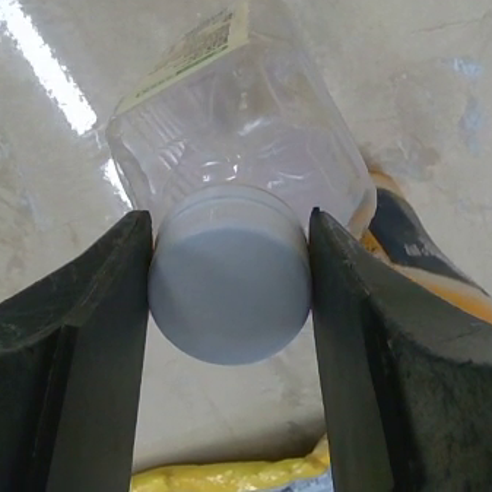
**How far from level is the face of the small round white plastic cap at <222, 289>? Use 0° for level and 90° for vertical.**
6°.

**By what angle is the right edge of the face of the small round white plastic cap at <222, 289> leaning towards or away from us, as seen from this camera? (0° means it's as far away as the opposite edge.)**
1° away.

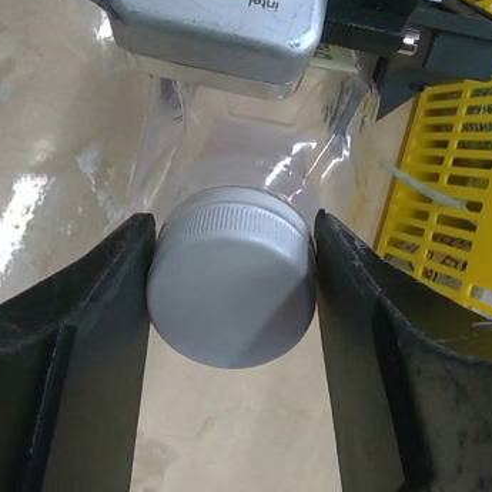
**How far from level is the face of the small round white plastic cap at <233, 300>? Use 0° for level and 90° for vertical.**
34°.

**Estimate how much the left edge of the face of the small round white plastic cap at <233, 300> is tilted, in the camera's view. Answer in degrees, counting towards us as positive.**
0

